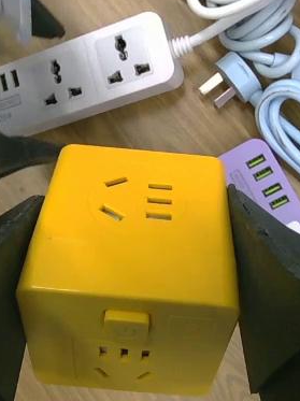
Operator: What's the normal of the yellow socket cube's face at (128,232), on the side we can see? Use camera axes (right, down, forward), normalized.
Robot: x=0.07, y=-0.66, z=-0.75
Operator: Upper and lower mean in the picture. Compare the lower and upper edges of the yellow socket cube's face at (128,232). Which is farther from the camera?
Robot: Upper.
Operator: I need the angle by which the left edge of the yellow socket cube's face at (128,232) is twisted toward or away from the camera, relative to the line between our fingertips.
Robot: Toward by 5°.
